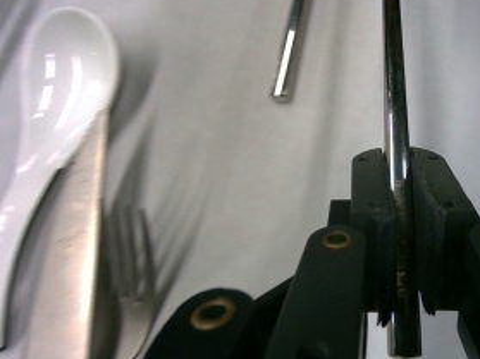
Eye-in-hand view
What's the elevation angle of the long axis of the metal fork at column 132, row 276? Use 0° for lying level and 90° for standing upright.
1 degree.
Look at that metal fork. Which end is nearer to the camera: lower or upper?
Lower.
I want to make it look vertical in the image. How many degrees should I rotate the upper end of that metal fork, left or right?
Turn it 5 degrees right.
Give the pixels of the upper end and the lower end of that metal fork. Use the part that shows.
column 127, row 203 and column 139, row 355
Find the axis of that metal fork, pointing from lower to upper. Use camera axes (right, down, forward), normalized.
x=-0.17, y=-0.93, z=0.33
